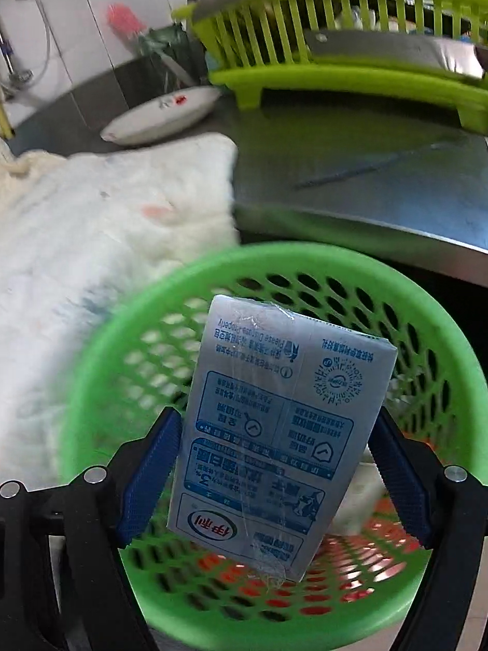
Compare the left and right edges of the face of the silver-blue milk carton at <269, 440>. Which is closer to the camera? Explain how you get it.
Normal (right, down, forward): [-0.31, -0.02, -0.95]
Result: right
